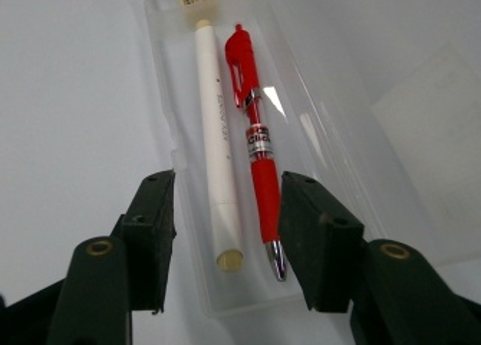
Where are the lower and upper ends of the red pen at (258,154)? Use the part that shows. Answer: (280,281) and (236,25)
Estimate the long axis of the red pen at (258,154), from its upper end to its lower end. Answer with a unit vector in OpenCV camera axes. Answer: [0.12, 0.90, -0.41]
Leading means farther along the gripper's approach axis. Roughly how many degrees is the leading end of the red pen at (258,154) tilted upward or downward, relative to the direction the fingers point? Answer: 47° up
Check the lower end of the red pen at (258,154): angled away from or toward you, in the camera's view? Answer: toward
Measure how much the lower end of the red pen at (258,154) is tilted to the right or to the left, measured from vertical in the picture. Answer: 10° right
